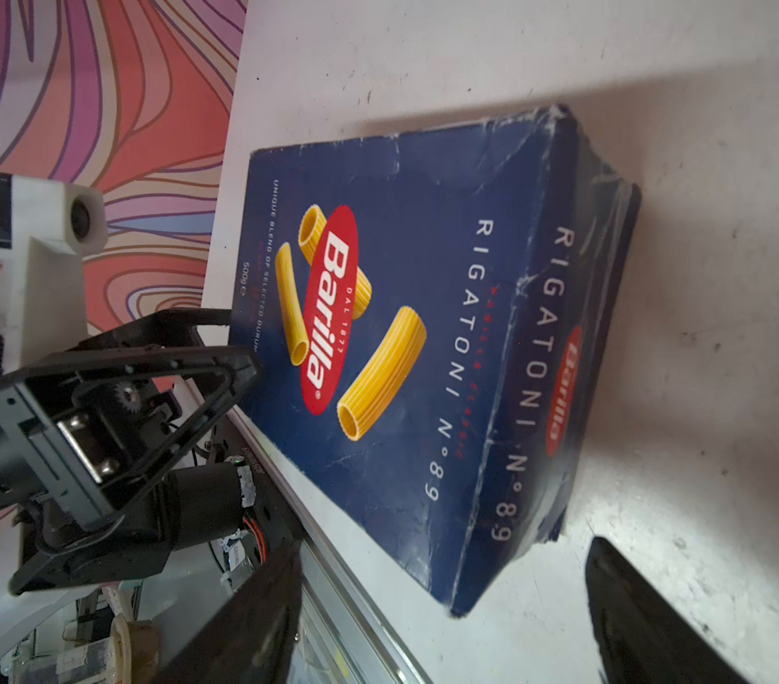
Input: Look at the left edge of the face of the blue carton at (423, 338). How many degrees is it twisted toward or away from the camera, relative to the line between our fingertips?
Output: 44° away
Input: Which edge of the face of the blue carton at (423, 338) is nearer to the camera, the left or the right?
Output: right
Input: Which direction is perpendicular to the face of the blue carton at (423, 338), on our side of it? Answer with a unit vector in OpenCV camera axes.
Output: (-0.77, -0.03, -0.64)
